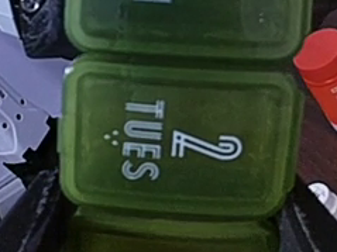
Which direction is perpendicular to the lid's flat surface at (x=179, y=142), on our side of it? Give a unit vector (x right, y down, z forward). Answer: (-0.03, 0.31, -0.95)
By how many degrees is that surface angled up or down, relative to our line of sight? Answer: 20° down.
